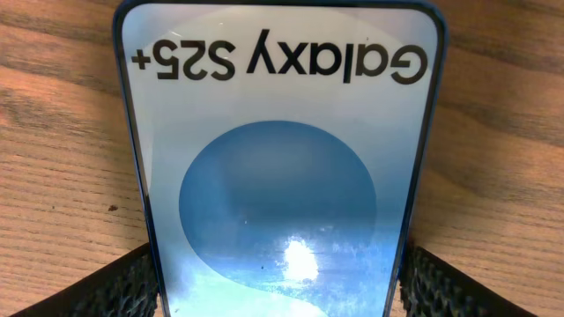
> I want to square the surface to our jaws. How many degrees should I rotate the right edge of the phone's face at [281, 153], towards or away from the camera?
0 degrees.
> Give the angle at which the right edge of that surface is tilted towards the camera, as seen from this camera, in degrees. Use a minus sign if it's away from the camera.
1
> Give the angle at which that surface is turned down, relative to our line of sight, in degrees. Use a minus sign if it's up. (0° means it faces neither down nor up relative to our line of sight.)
21
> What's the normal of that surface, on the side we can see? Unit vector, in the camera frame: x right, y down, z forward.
[-0.01, 0.37, -0.93]
